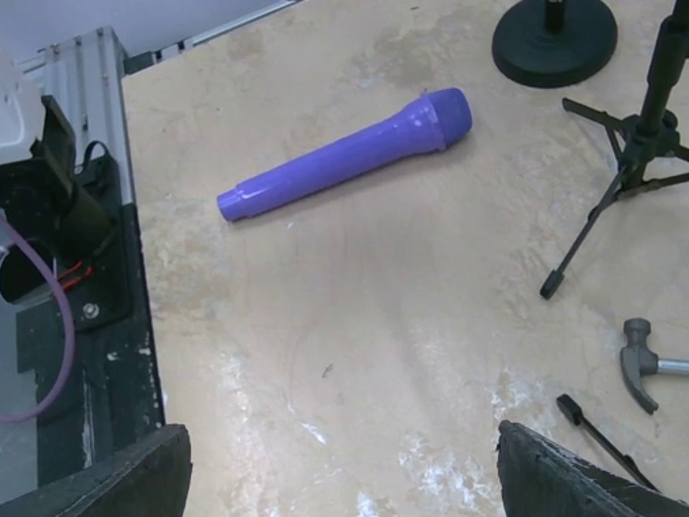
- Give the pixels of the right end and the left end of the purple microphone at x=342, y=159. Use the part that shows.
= x=468, y=108 and x=220, y=210
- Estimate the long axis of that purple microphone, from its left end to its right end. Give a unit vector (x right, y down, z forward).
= x=0.93, y=-0.35, z=-0.14
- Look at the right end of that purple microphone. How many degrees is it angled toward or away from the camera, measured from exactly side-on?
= 5° toward
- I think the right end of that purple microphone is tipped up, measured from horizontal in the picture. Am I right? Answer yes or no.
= yes
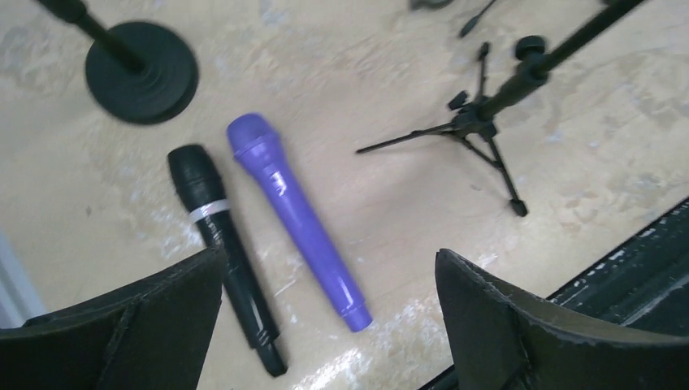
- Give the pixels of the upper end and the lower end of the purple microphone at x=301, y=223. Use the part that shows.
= x=239, y=117 and x=364, y=328
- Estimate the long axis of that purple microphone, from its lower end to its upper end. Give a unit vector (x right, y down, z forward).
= x=-0.50, y=-0.86, z=-0.02
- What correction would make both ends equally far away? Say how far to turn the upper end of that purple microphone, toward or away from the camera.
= turn it 2° away from the camera
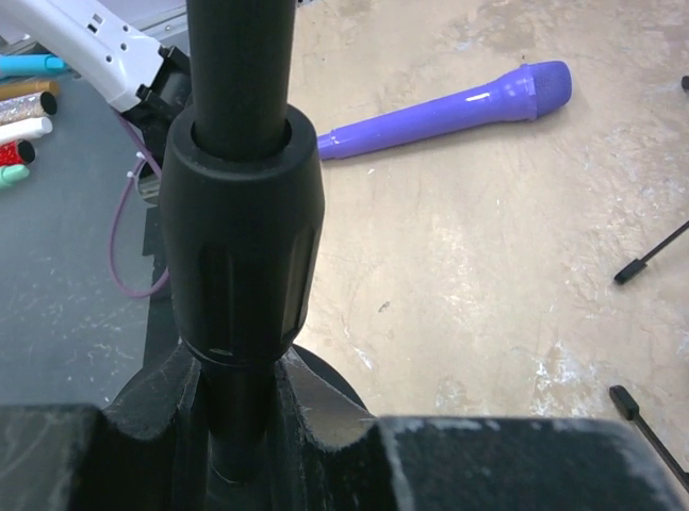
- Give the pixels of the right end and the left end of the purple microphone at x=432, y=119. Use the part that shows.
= x=571, y=82 and x=318, y=149
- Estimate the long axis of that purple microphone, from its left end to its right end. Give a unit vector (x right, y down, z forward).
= x=0.96, y=-0.15, z=-0.25
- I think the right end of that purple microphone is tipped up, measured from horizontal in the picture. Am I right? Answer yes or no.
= yes
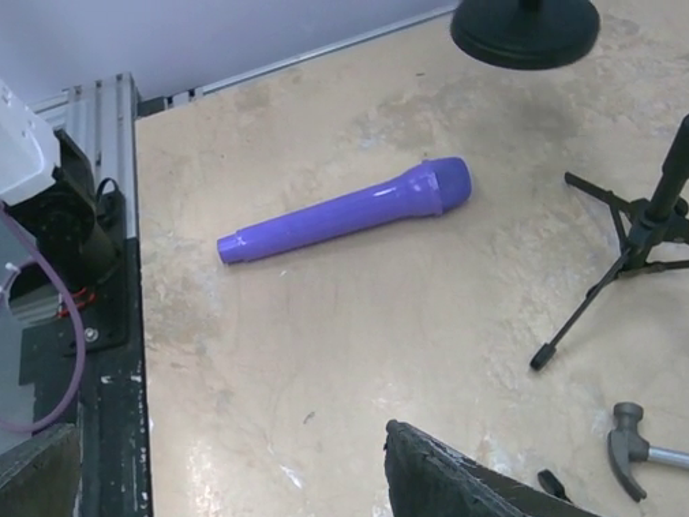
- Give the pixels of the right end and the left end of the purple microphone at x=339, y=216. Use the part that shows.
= x=469, y=177 and x=218, y=252
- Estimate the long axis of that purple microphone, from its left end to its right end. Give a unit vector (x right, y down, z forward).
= x=0.96, y=-0.26, z=-0.06
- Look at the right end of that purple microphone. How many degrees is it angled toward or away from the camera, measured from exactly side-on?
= 3° toward
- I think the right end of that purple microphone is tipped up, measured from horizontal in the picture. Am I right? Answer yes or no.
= yes
